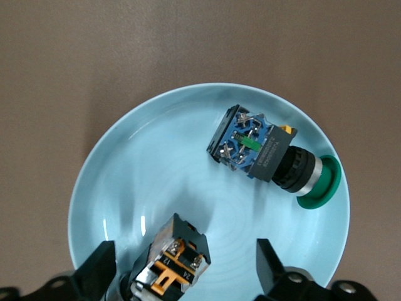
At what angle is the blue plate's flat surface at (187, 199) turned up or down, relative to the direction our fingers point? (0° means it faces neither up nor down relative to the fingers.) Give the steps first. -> Normal (right, down, forward): (0.11, 0.15, -0.98)
Fingers: (0.01, -0.08, 1.00)
Result: 4 degrees down
